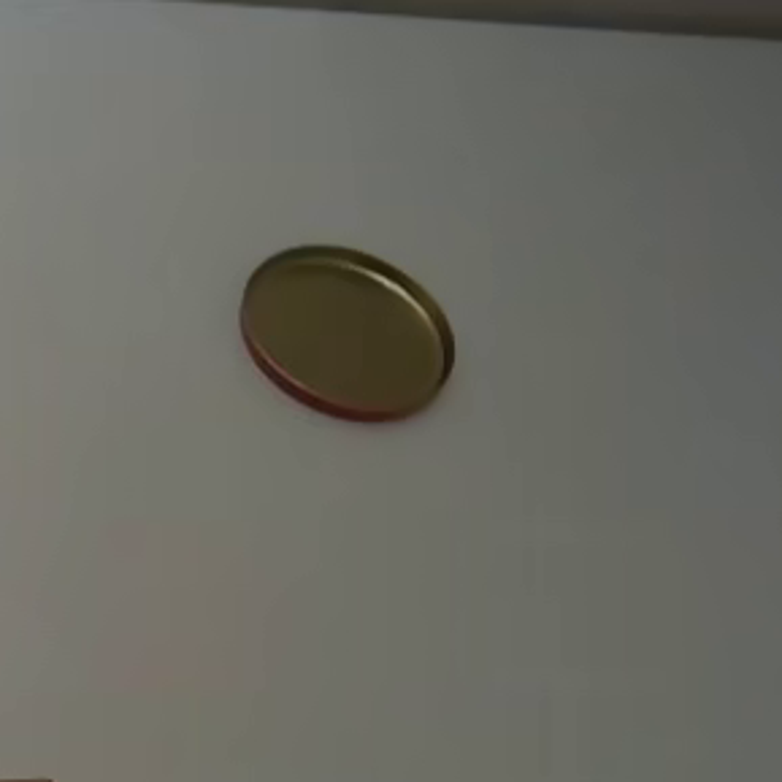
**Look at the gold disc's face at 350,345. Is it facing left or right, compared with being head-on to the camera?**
Right.

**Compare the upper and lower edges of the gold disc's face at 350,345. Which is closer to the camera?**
The lower edge.

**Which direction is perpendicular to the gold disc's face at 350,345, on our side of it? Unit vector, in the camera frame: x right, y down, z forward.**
x=0.50, y=-0.57, z=-0.65

